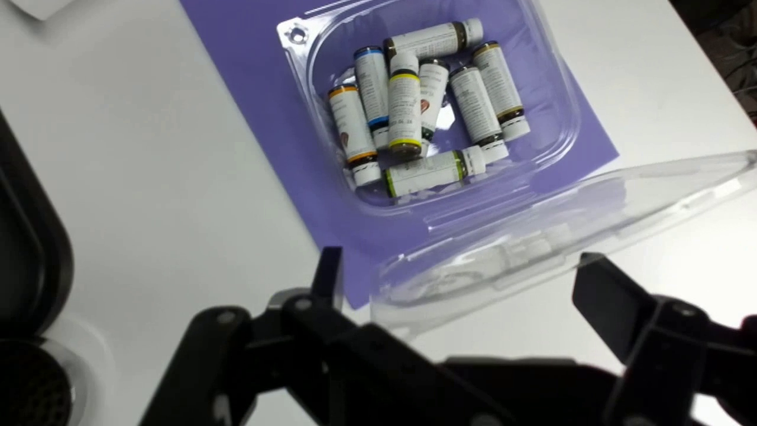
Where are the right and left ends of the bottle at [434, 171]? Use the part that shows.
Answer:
[484, 157] and [385, 185]
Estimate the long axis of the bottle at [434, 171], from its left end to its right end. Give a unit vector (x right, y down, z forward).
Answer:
(0.96, -0.26, -0.09)
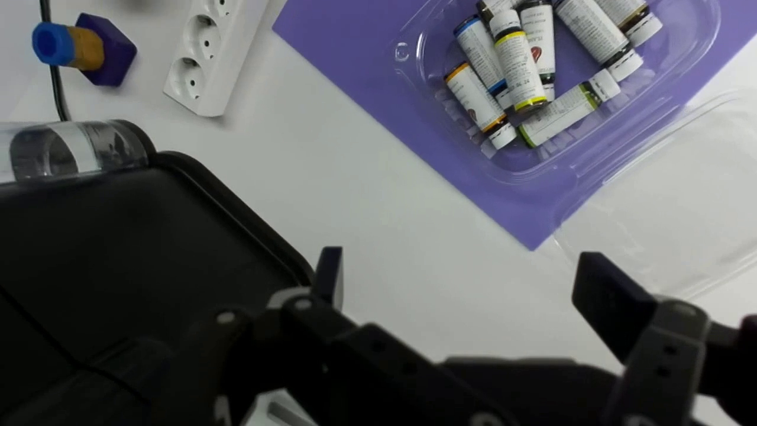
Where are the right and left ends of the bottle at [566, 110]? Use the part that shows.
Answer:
[614, 78] and [523, 138]
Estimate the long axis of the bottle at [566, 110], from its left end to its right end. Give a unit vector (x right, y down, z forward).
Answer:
(0.71, -0.49, -0.50)
